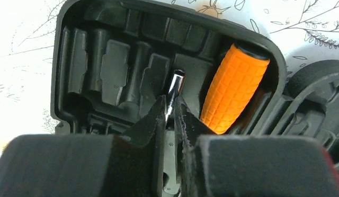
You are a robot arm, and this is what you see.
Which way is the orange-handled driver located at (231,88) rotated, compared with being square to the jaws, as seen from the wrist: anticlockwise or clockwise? Clockwise.
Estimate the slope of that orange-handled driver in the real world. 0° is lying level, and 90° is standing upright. 1 degree.
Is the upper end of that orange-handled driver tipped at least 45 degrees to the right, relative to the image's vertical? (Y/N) N
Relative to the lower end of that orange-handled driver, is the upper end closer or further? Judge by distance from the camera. Closer.
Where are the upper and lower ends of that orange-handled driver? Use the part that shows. (252,45) and (211,130)
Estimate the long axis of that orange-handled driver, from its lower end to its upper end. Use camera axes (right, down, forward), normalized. x=0.26, y=-0.79, z=-0.56
